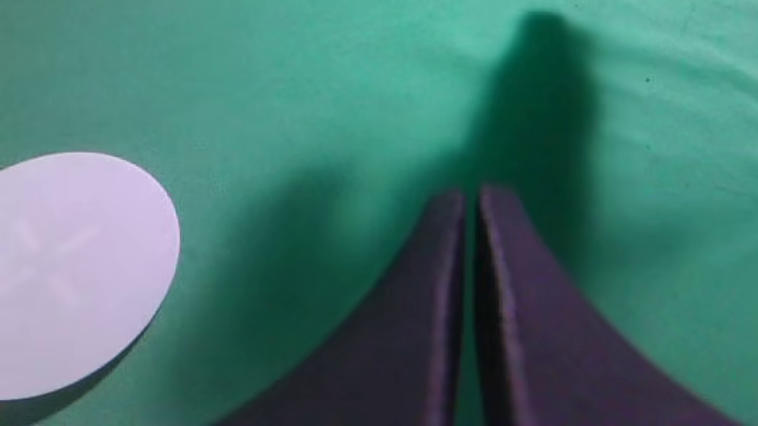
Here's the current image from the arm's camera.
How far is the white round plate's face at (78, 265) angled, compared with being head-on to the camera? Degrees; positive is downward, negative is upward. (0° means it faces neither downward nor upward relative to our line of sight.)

-24

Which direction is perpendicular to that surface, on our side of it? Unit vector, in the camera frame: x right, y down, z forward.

[-0.05, -0.42, -0.91]

